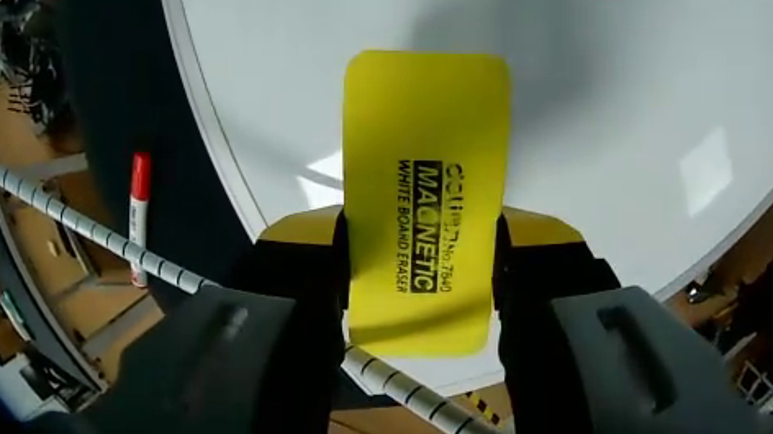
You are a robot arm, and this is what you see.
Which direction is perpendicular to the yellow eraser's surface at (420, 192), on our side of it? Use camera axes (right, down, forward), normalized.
(-0.05, 0.30, -0.95)
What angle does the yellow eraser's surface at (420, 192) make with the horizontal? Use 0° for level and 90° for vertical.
9°
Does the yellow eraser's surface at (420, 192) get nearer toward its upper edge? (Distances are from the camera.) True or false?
true
